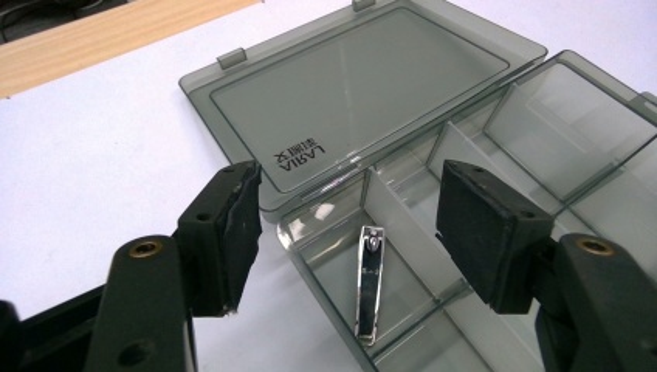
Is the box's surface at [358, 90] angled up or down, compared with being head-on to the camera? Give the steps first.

Normal (right, down, forward): [0.05, -0.46, -0.89]
Result: Up.

